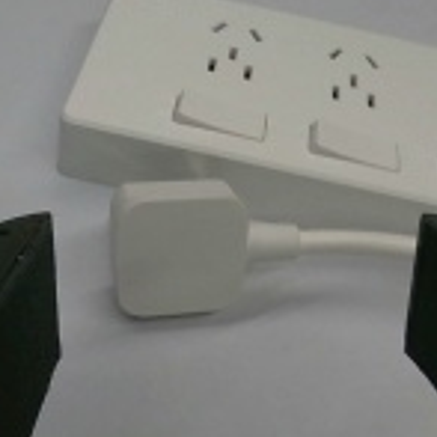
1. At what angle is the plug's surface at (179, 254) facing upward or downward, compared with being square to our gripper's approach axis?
down by 10 degrees
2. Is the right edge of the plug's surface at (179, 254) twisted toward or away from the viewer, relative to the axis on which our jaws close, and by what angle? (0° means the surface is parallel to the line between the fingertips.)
away by 11 degrees
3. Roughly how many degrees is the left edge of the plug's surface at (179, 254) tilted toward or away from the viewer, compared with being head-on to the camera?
toward by 11 degrees
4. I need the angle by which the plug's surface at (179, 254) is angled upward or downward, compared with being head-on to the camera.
down by 27 degrees
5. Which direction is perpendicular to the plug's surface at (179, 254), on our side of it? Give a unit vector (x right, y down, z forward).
(0.23, 0.40, -0.89)
